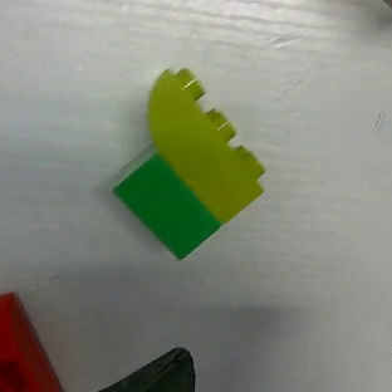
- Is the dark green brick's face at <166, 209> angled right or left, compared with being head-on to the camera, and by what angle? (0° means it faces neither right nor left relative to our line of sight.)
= 0°.
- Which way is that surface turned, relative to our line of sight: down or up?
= Down.
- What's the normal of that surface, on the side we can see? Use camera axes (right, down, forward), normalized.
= (0.05, 0.21, -0.98)
